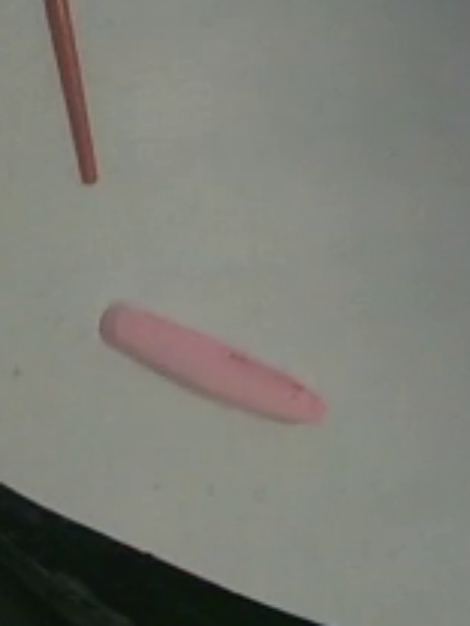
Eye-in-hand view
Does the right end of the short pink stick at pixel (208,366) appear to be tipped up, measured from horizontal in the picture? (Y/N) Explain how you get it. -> Ends: right (322,418); left (102,318)
Result: N
